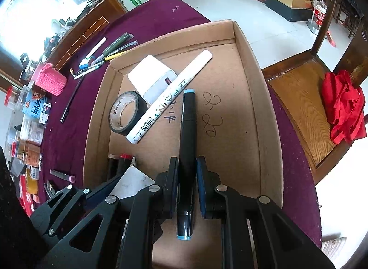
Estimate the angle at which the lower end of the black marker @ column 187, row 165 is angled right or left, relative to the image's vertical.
Left by 2°.

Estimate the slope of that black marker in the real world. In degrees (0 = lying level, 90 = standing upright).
1°.

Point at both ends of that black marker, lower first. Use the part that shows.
column 184, row 239 and column 190, row 89

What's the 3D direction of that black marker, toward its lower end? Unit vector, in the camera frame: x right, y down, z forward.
[-0.04, 0.97, -0.26]

